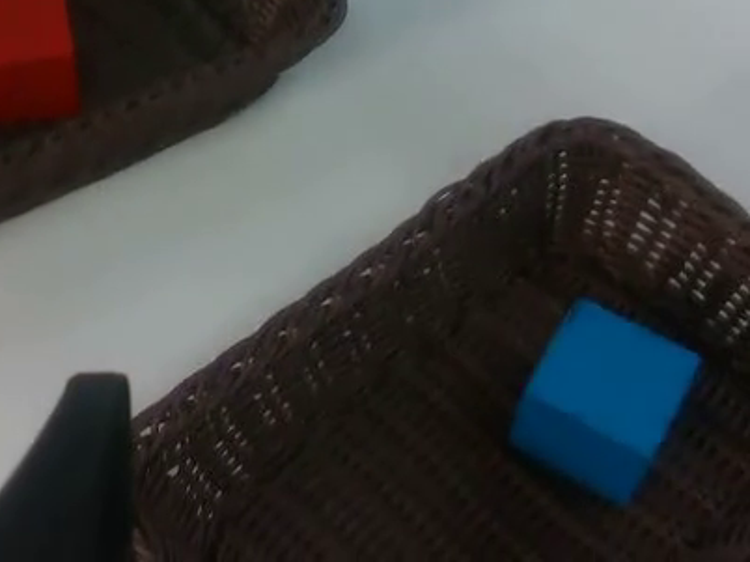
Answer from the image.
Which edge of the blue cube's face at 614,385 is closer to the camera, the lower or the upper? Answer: the lower edge
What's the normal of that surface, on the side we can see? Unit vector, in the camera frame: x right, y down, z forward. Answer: [0.06, -0.50, -0.87]
